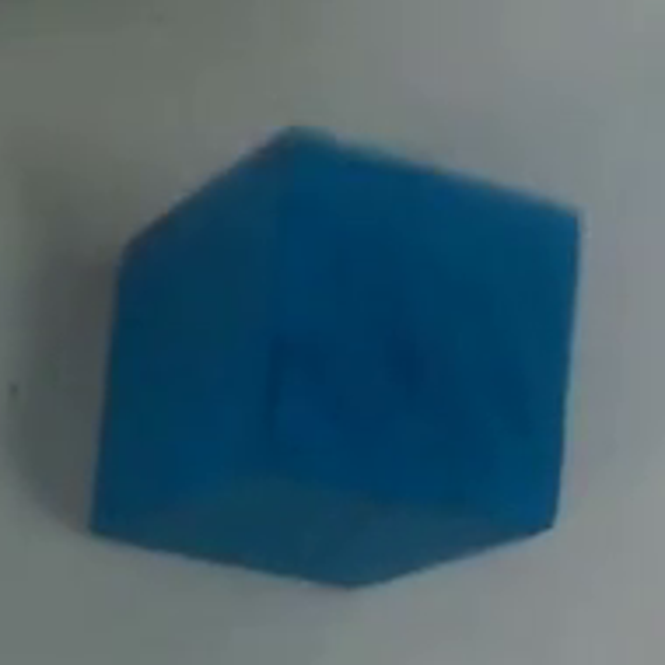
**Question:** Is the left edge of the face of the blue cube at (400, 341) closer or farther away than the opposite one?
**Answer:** Closer.

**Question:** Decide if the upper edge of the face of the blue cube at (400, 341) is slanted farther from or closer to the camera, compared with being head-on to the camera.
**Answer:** Farther from the camera.

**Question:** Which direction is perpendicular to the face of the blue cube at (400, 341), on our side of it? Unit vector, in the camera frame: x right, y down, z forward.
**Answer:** x=0.52, y=-0.29, z=-0.80

